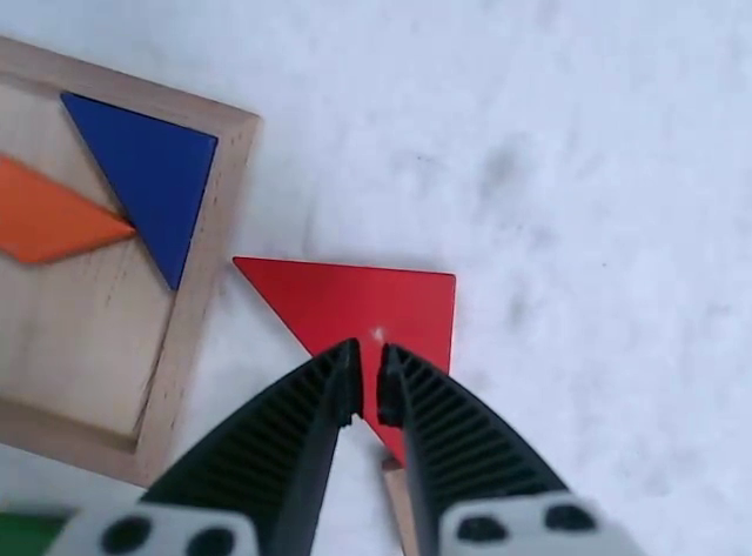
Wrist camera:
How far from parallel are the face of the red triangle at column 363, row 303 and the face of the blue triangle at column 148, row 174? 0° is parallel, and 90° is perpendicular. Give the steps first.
Normal (right, down, forward): [0.02, 0.07, -1.00]
Other normal: [0.00, 0.07, -1.00]
Result: 1 degree
